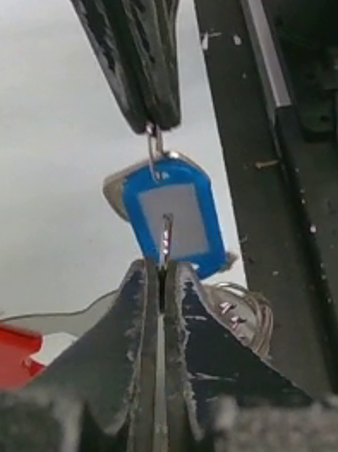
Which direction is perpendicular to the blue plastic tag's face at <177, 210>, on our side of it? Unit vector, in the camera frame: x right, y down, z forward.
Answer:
x=0.02, y=0.36, z=-0.93
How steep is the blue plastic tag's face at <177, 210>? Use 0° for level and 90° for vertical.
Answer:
57°
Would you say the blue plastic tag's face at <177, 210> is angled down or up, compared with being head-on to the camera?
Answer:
down
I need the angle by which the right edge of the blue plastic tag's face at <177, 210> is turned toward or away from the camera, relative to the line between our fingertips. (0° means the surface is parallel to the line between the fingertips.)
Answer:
away from the camera by 1°
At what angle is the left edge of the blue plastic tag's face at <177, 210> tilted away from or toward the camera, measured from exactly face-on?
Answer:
toward the camera by 2°
